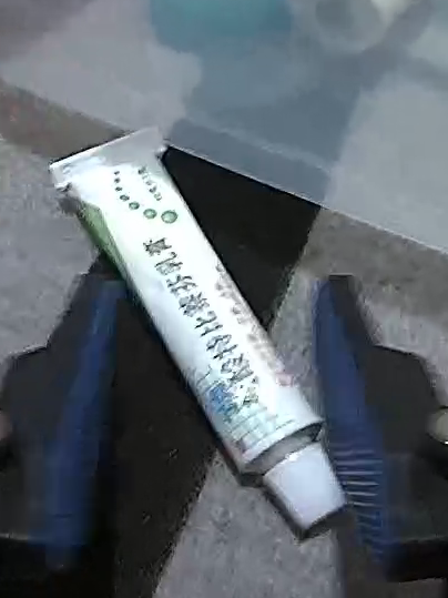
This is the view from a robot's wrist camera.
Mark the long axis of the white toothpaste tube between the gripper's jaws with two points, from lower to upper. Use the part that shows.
(328,523) and (96,139)
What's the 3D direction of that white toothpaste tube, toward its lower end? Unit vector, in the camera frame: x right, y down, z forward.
x=0.50, y=0.82, z=-0.28
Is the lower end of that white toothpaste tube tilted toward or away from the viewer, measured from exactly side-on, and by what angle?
toward by 16°
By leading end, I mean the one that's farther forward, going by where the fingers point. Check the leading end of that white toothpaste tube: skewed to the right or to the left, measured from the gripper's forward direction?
left
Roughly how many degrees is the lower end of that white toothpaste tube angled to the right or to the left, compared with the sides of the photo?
right by 31°
